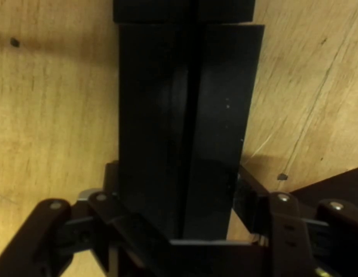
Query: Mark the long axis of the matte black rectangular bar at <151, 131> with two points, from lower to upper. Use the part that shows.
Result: <150, 237> and <153, 23>
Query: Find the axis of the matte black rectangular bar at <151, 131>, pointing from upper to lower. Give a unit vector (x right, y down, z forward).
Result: x=-0.05, y=0.94, z=0.34
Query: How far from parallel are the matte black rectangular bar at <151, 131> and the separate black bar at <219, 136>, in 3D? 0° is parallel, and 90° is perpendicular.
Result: 2 degrees.
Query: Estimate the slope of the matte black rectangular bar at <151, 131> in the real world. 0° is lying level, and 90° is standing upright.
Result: 1 degree.
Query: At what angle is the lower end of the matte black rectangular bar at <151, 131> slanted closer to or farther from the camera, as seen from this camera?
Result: 21 degrees farther.
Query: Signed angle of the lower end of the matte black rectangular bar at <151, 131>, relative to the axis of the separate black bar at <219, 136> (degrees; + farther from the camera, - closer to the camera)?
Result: -1
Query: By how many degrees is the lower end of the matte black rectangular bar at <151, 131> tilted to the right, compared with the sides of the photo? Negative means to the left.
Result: -1
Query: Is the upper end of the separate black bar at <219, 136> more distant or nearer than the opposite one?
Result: Nearer.
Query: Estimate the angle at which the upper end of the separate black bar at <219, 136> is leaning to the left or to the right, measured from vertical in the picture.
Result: 9 degrees right.
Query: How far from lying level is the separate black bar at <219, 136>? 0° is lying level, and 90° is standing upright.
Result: 2 degrees.
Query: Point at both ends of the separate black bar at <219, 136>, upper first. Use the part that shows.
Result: <236, 25> and <203, 243>
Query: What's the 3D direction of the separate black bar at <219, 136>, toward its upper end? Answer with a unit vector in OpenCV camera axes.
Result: x=0.09, y=-0.93, z=-0.34
